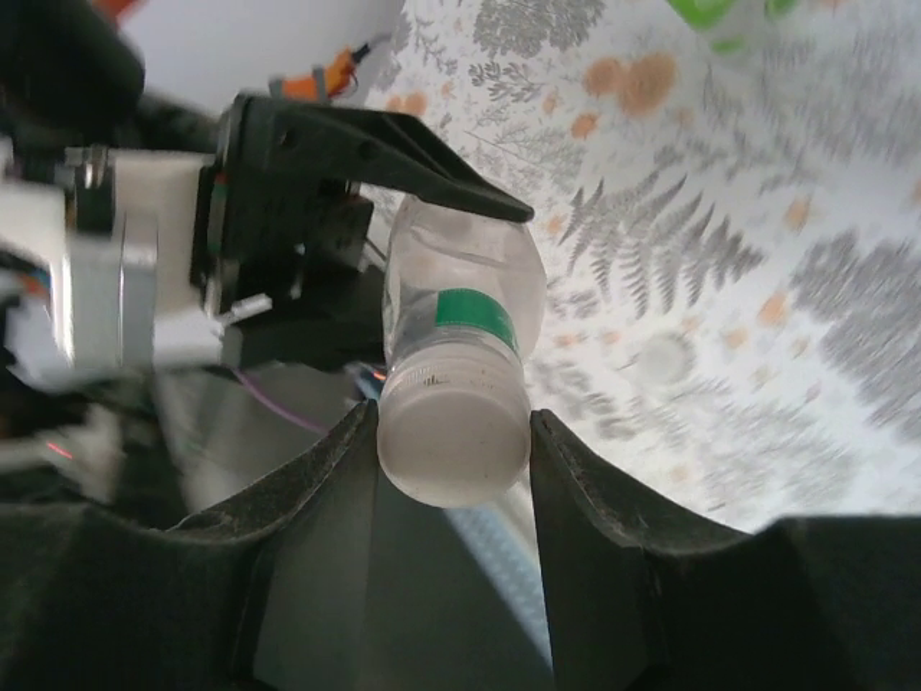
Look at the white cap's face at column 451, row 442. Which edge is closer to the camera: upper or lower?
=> The upper edge.
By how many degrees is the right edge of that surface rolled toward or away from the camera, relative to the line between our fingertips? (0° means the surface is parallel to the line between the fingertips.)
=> 1° toward the camera.
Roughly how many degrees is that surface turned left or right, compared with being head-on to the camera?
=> 2° left.
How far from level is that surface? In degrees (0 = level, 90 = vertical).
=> 51°.
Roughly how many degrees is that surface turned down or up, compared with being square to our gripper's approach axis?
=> 29° up.
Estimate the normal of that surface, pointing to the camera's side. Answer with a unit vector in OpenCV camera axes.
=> x=-0.02, y=0.35, z=-0.94
